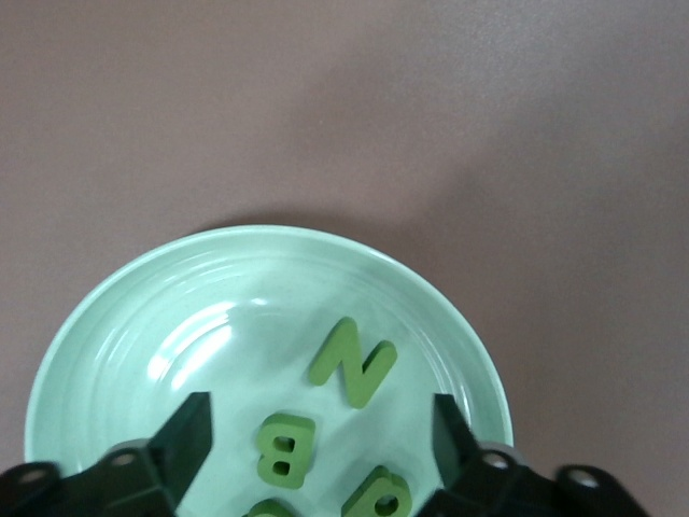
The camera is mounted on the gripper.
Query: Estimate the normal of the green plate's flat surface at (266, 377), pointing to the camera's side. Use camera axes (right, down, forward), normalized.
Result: [0.00, 0.17, -0.99]
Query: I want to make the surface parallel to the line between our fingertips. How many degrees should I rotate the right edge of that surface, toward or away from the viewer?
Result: 0°
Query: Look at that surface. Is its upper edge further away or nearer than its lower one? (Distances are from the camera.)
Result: Nearer
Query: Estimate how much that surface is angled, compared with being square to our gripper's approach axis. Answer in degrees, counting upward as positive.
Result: -5
